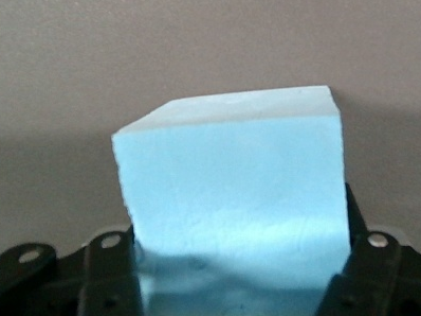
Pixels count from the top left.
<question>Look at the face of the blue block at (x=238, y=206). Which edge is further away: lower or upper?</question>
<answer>The lower edge.</answer>
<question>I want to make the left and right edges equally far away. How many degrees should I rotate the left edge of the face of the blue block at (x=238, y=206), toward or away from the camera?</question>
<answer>Turn it 7° toward the camera.</answer>
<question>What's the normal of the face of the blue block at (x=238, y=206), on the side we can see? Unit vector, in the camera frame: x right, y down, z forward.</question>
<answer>(-0.18, 0.30, -0.94)</answer>
